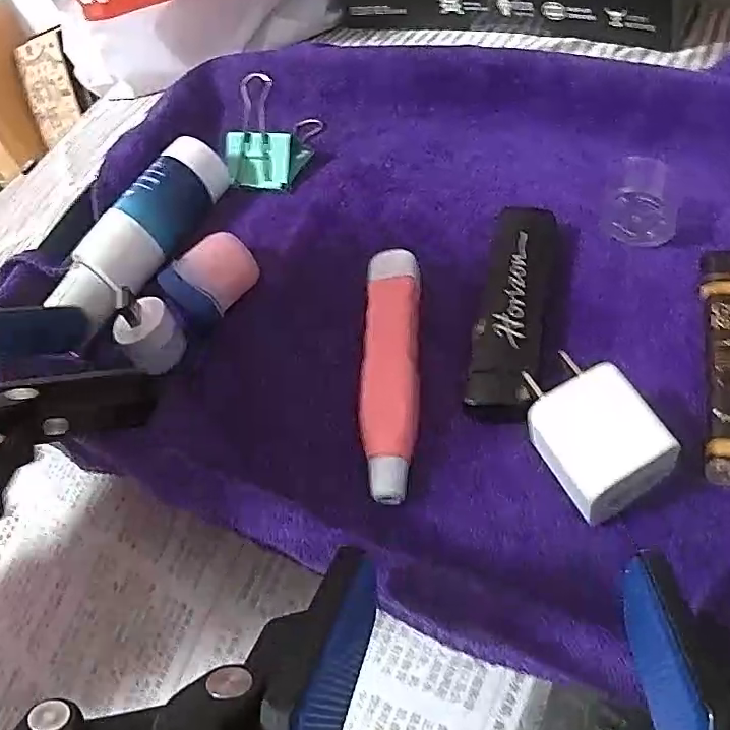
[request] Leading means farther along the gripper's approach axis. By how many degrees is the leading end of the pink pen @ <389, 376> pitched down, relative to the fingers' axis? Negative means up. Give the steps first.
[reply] Ends: upper <394, 249>; lower <389, 504>
Axis, lower to upper (right, down, forward): x=0.04, y=-0.85, z=0.53
Fingers: x=0.21, y=-0.19, z=0.96
Result: -47
